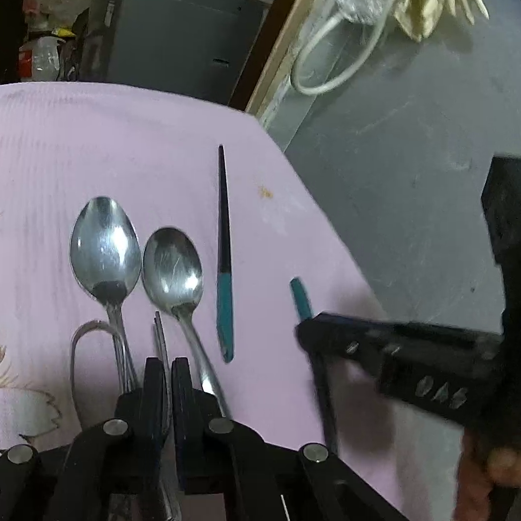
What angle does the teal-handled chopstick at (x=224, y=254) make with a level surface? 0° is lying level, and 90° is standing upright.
1 deg

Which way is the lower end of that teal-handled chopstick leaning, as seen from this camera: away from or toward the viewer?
toward

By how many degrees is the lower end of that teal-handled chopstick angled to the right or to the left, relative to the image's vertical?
1 deg right

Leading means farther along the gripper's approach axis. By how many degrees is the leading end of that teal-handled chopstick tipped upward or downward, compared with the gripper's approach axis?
43 deg up

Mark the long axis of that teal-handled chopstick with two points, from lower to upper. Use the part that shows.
(x=224, y=363) and (x=220, y=145)

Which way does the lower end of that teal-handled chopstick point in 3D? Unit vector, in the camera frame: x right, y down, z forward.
(0.08, 0.79, -0.61)

